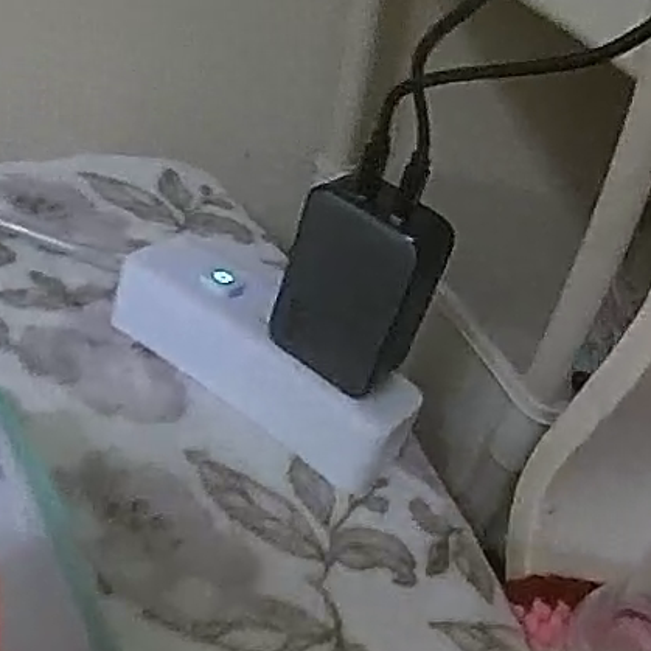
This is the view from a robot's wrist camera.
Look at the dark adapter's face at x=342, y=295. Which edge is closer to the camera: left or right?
right
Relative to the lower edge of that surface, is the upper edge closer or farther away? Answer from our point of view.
closer
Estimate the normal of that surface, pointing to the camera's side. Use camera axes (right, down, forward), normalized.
x=-0.41, y=0.35, z=-0.85
